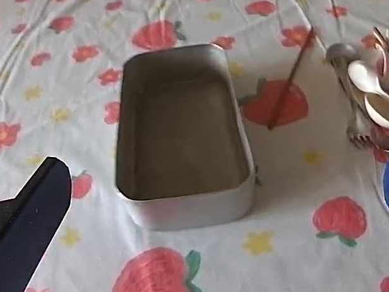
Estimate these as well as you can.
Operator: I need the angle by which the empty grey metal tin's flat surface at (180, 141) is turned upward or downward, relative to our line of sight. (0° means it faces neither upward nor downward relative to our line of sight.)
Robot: 40° upward.
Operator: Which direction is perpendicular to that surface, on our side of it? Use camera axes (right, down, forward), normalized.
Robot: [-0.12, -0.63, -0.77]
